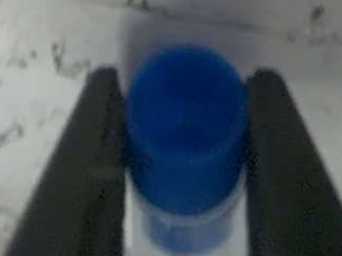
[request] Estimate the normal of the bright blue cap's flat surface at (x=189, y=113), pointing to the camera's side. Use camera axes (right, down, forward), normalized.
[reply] (0.01, -0.30, -0.96)
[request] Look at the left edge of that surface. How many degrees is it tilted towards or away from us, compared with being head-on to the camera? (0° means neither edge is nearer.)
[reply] Towards by 2 degrees.
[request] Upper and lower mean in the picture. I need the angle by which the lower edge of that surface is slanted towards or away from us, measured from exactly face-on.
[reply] Towards by 18 degrees.
